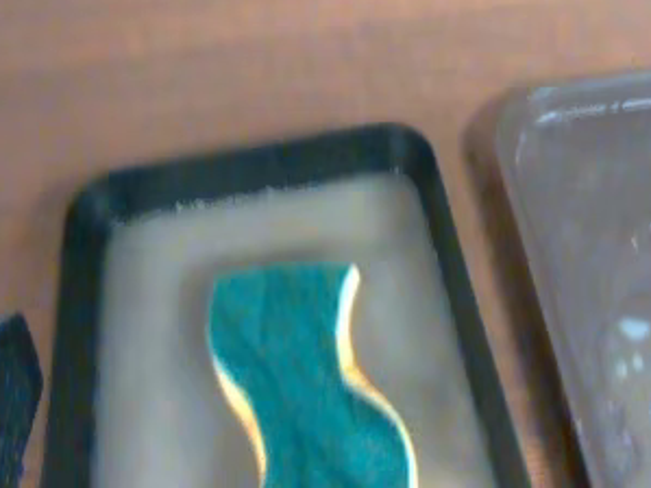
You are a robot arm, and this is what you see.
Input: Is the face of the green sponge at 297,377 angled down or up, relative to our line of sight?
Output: up
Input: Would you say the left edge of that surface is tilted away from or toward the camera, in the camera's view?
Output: away
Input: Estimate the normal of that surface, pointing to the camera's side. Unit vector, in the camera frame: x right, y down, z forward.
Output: (-0.12, -0.45, -0.89)
